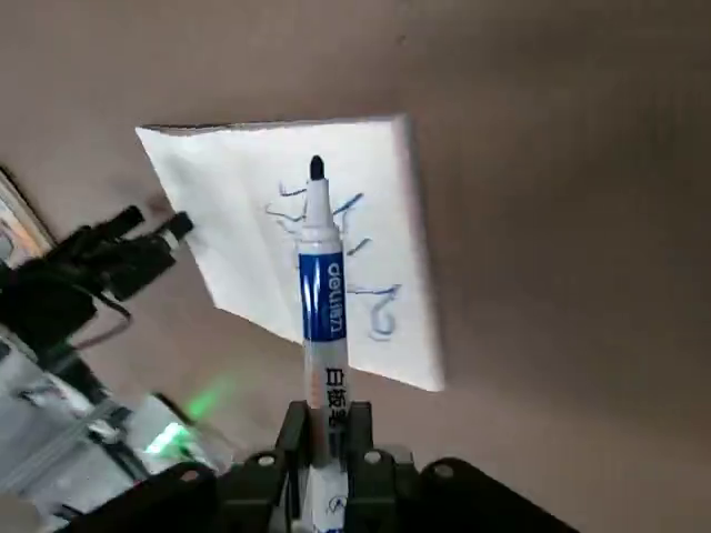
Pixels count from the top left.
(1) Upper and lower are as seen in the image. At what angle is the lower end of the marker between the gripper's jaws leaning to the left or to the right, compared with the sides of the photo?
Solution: Right by 2 degrees
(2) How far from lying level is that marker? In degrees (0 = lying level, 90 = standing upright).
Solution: 27 degrees
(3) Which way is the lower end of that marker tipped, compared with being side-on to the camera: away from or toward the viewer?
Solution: Away
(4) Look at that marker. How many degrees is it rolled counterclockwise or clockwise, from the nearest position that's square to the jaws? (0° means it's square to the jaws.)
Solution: CCW by 1 degree
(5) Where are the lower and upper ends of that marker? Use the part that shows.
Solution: (331,530) and (316,155)
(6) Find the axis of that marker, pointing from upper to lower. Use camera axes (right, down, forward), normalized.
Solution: x=0.03, y=1.00, z=0.07
